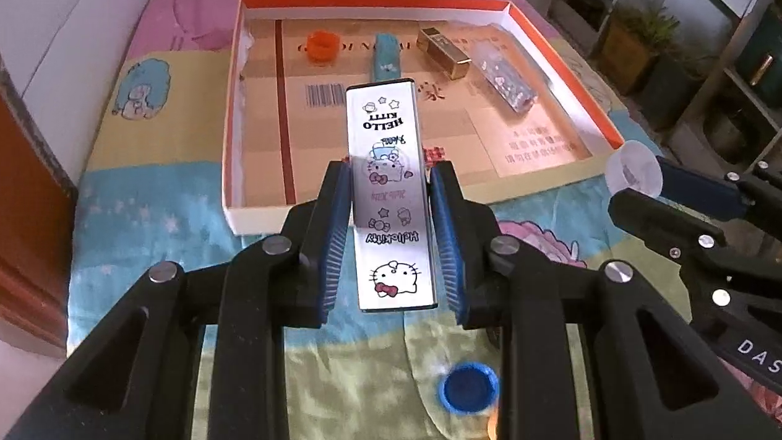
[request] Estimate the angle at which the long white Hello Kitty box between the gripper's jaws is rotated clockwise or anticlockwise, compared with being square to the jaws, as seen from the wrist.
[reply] 5 deg anticlockwise
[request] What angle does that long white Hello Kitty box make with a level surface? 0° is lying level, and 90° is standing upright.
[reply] 21 deg
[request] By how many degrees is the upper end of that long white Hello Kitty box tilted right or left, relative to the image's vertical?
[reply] 4 deg left
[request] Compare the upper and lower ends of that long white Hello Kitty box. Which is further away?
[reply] the upper end
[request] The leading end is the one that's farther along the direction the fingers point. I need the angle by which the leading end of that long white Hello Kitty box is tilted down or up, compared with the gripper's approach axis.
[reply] 47 deg up
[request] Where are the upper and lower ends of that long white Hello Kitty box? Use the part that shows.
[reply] x=383, y=79 and x=399, y=311
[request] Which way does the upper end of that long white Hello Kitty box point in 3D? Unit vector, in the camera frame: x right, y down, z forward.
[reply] (-0.07, -0.99, 0.10)
